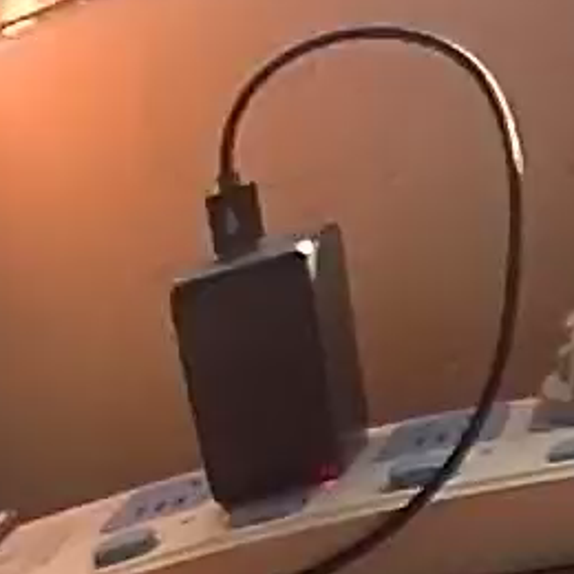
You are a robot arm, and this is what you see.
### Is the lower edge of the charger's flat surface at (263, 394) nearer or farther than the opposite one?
farther

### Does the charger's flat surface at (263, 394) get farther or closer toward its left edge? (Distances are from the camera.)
farther

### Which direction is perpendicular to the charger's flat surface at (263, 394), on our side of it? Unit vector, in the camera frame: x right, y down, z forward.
[-0.15, 0.22, -0.96]

